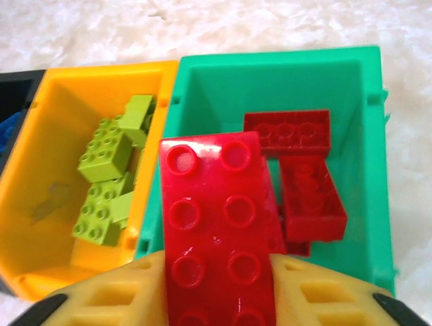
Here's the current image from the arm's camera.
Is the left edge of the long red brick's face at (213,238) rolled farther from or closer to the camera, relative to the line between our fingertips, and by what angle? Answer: farther from the camera by 2 deg
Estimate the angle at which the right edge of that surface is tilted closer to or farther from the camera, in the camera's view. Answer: closer to the camera by 3 deg
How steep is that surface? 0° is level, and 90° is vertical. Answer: 21 deg
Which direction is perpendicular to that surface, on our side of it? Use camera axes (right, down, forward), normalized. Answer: [-0.05, -0.07, -1.00]
